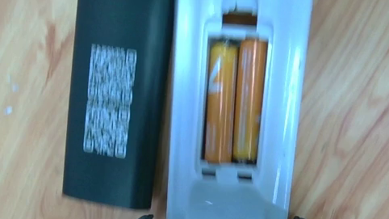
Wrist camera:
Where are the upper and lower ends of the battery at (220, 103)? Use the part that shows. (224, 40) and (217, 163)
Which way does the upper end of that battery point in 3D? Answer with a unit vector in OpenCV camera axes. (0.05, -1.00, 0.07)
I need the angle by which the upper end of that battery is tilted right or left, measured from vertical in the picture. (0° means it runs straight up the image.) right by 3 deg
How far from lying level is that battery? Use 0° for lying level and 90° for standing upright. 3 deg
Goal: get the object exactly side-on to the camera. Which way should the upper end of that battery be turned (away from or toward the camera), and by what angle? turn it toward the camera by 5 deg
